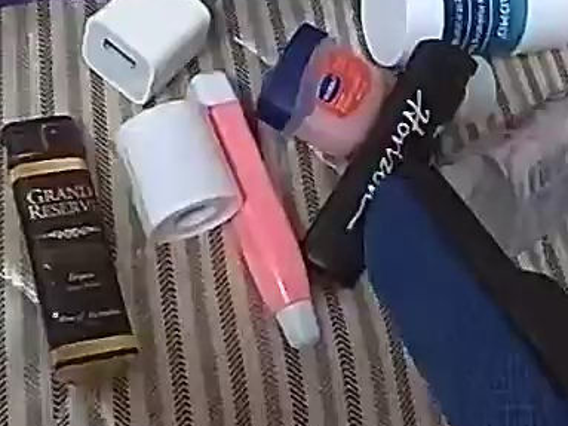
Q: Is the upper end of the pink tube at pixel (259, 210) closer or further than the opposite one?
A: further
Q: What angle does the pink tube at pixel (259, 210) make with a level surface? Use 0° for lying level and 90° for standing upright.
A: 3 degrees
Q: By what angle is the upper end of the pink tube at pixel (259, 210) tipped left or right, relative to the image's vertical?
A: 18 degrees left
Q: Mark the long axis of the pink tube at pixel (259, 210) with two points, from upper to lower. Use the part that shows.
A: (213, 71) and (302, 350)
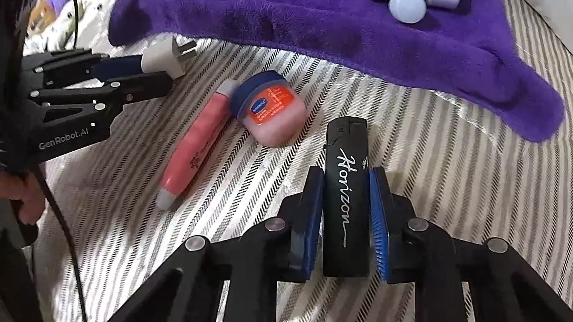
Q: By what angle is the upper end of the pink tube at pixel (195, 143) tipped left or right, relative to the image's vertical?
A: 31 degrees right
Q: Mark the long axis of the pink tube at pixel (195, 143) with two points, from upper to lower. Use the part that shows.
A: (236, 81) and (160, 209)
